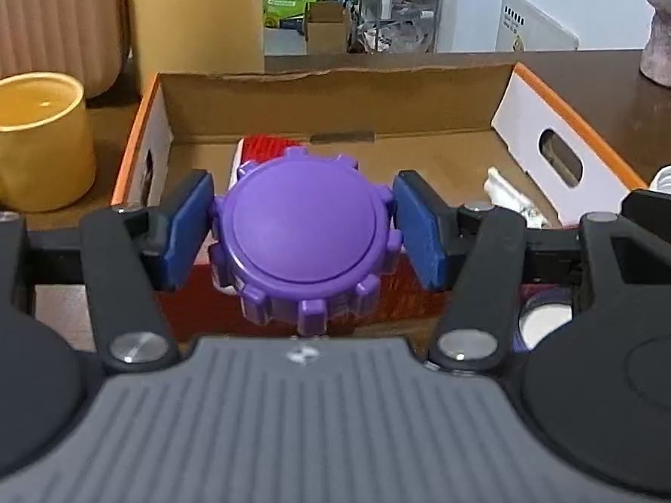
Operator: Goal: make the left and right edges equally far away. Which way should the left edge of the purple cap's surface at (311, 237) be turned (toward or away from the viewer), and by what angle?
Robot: Turn it 2° away from the viewer
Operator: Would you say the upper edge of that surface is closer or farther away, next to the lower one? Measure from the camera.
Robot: Farther away
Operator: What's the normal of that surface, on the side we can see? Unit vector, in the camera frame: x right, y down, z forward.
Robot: [0.06, -0.44, -0.90]
